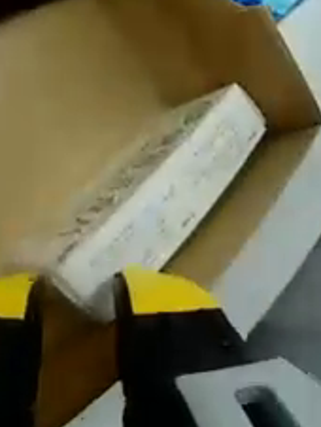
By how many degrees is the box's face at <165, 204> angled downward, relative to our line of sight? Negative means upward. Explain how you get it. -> Normal (right, down, forward): [0.55, -0.05, -0.83]
Result: -5
